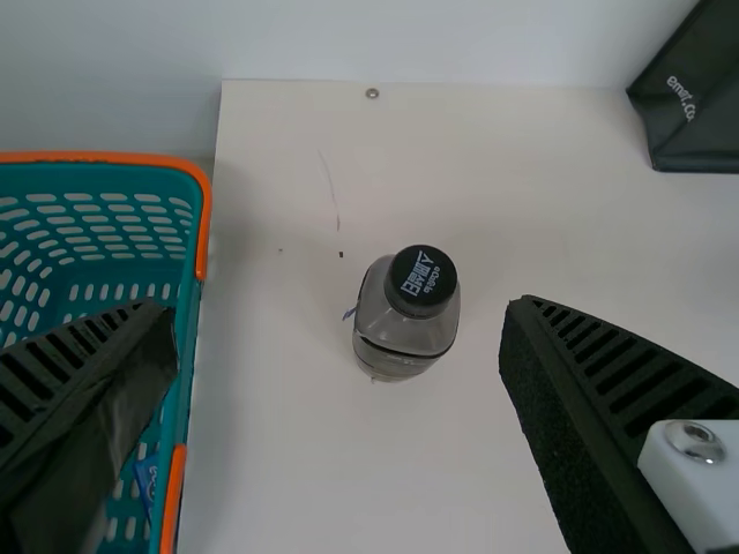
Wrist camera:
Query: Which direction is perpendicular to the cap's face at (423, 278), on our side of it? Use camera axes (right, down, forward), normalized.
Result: (0.08, -0.37, -0.92)
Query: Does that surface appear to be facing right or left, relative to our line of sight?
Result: Right.
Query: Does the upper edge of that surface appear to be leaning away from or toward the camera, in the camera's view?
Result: Away from the camera.
